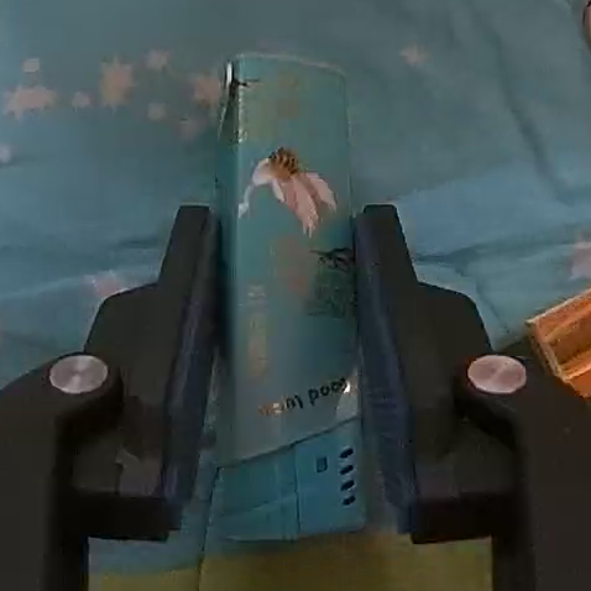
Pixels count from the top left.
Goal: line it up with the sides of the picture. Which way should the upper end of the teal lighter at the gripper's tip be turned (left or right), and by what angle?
turn it right by 1°
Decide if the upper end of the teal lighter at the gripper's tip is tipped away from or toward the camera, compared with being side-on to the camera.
away
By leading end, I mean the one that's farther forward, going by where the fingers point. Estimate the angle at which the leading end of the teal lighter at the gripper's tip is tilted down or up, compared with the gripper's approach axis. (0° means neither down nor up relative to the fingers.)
up by 45°
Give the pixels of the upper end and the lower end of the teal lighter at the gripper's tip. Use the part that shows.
[283, 54] and [290, 540]
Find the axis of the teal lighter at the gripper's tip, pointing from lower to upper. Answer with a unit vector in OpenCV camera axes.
x=-0.02, y=-0.98, z=0.17
